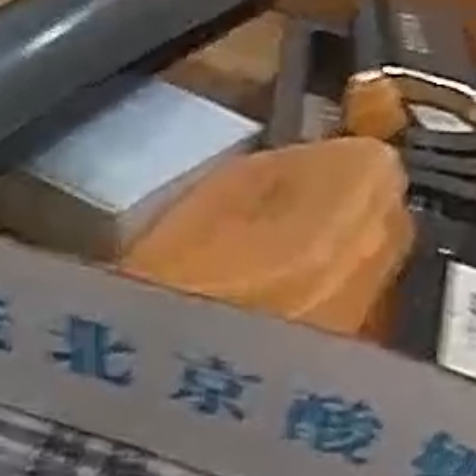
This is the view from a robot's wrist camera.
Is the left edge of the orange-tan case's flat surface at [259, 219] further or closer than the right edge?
Further

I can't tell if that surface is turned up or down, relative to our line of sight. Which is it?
Up

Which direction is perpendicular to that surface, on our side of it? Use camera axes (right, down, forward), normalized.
x=-0.34, y=-0.84, z=-0.41

